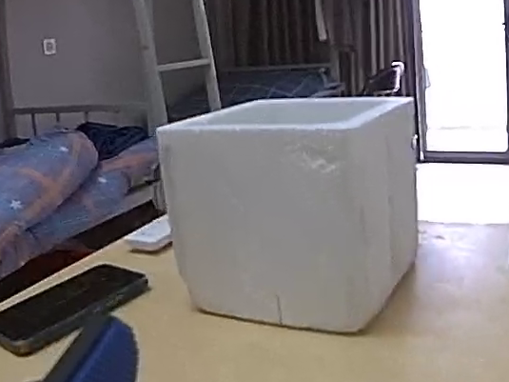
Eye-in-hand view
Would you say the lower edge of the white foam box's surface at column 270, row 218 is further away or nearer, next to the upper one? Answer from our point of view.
further away
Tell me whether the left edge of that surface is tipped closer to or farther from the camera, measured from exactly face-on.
farther
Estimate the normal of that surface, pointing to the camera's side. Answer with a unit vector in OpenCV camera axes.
x=-0.48, y=0.27, z=-0.83
